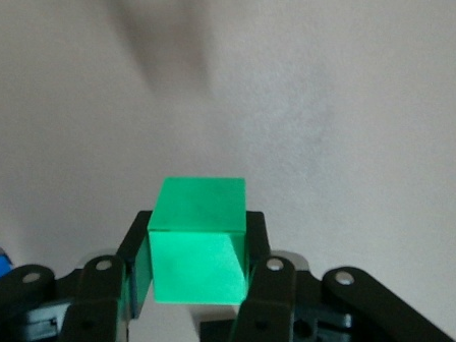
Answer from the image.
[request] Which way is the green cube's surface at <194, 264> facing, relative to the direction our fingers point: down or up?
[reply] Down.
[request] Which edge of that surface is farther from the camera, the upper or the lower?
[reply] Lower.
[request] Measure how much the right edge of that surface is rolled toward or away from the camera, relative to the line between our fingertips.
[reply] 4° toward.
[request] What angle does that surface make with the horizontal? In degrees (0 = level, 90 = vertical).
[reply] 10°.
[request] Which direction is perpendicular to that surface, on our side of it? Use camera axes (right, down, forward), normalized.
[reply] x=-0.07, y=0.45, z=-0.89
